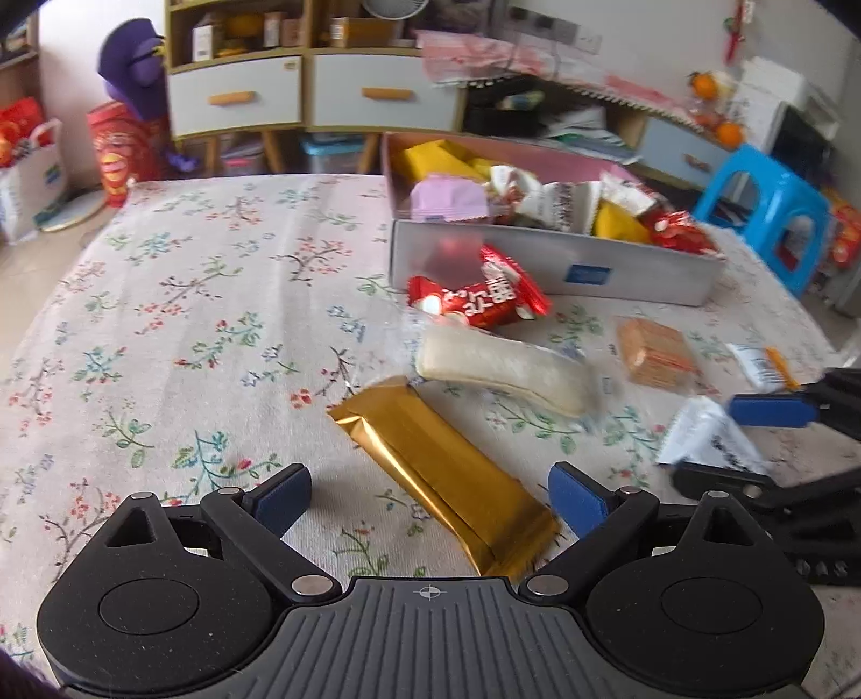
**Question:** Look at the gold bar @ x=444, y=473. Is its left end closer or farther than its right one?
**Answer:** farther

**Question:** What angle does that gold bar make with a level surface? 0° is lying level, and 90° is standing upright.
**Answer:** 3°

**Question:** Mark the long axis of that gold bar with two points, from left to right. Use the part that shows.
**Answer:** x=352, y=385 and x=540, y=558

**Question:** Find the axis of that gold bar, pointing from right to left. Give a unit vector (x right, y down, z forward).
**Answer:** [-0.71, -0.59, 0.39]

